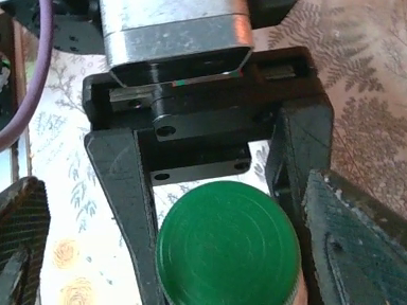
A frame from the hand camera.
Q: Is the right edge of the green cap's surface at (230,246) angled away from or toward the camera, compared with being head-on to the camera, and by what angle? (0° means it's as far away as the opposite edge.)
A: 2° toward
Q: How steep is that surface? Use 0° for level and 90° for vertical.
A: 9°
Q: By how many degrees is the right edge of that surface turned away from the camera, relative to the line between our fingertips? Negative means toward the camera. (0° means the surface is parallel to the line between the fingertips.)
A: -8
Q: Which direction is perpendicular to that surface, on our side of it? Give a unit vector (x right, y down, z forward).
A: x=-0.09, y=-0.25, z=-0.96
